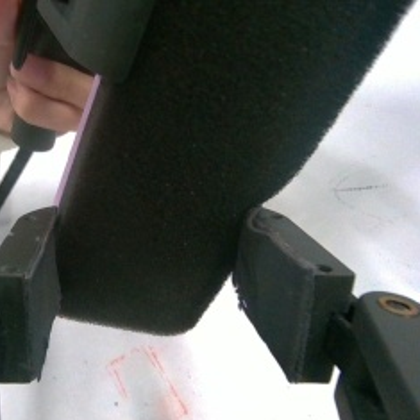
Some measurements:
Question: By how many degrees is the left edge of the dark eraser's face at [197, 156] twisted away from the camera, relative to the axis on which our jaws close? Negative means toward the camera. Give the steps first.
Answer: Normal (right, down, forward): [0.20, 0.46, -0.86]
Line between the fingertips: [0.97, 0.01, 0.25]
Result: 1

